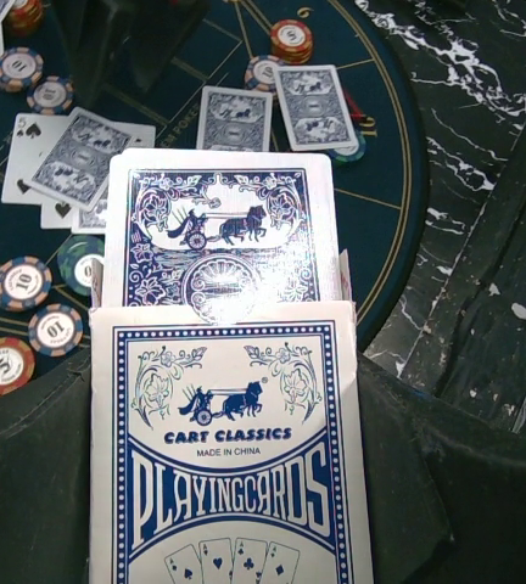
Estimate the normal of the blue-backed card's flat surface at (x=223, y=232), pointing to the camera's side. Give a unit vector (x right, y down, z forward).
x=0.09, y=-0.39, z=-0.91
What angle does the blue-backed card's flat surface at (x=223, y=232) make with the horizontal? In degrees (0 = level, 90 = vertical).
7°
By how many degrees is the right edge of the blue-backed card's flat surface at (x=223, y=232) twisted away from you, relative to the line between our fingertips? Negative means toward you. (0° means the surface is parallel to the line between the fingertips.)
1
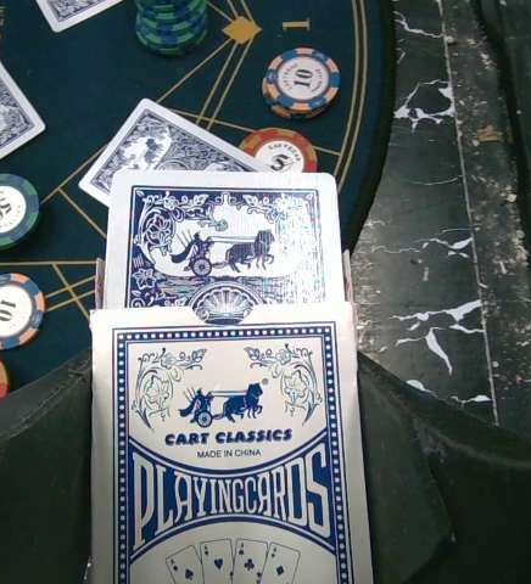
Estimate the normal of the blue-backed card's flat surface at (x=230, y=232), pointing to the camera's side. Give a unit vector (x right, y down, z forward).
x=0.10, y=-0.26, z=-0.96
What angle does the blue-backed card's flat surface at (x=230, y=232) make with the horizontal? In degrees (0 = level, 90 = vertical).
4°
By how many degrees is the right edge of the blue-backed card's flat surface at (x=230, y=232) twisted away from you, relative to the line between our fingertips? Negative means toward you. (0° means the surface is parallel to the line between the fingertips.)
2
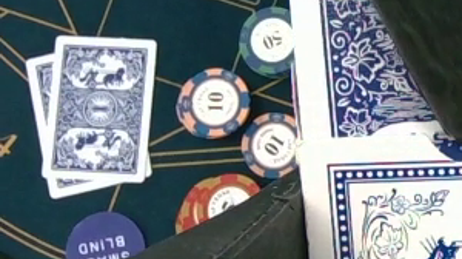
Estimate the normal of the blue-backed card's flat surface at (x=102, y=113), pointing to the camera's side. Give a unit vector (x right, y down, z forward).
x=-0.37, y=-0.04, z=-0.93
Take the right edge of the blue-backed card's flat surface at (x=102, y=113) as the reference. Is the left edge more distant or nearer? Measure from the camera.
more distant
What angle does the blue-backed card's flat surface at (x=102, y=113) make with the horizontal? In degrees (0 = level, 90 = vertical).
1°
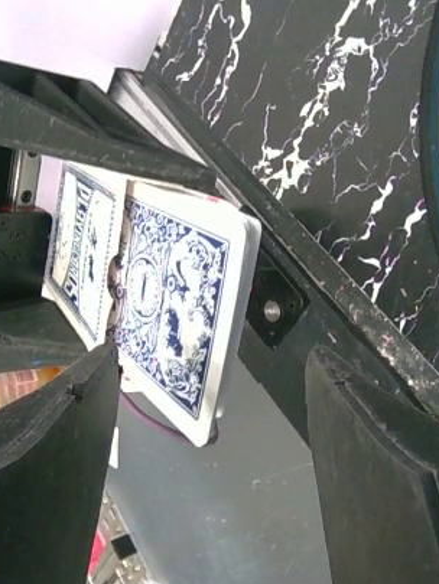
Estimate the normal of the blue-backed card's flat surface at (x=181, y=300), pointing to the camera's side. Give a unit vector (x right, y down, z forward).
x=-0.78, y=0.05, z=-0.63
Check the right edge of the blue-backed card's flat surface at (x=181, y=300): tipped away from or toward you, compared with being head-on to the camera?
toward me
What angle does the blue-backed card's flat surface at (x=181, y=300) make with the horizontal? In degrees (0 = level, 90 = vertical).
3°
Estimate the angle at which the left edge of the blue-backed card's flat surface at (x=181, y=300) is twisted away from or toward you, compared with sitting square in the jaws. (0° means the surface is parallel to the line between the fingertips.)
51° away from me
